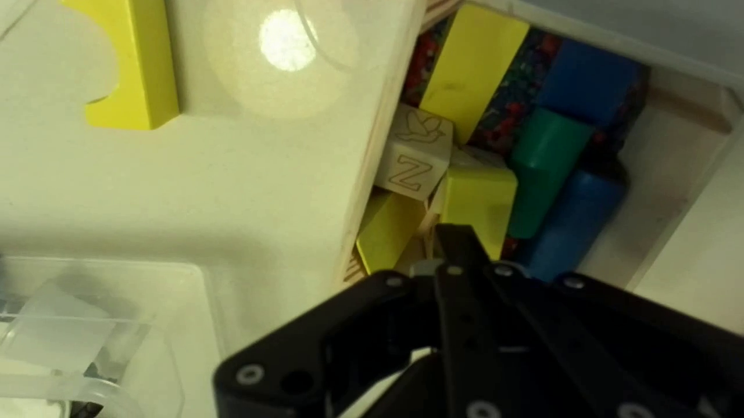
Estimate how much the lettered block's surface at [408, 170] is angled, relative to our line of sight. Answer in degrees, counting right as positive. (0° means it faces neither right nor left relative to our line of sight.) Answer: -7
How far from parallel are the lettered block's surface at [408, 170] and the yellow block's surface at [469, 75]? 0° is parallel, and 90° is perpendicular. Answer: 10 degrees
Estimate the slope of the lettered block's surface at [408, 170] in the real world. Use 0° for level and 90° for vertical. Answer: 16 degrees
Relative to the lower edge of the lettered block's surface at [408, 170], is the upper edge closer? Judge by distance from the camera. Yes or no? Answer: yes
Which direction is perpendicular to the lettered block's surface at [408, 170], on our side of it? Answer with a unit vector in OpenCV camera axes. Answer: x=-0.16, y=0.65, z=-0.75
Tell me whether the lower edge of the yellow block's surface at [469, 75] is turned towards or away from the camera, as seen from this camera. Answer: away
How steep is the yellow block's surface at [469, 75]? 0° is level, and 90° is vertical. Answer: 6 degrees
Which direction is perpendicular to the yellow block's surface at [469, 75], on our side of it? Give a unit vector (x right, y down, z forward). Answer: x=-0.09, y=0.52, z=-0.85
